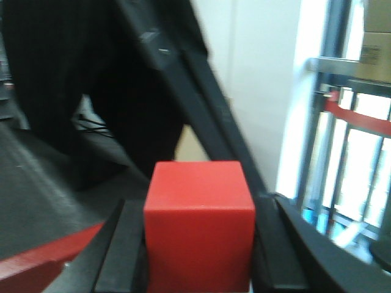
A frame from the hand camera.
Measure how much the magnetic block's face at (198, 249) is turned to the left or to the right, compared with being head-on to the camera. Right by 5°
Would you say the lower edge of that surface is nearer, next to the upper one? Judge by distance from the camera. No
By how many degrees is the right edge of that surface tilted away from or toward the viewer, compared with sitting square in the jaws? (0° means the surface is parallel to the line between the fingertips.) Away by 3°
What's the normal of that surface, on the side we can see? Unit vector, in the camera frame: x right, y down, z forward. x=0.06, y=0.31, z=-0.95
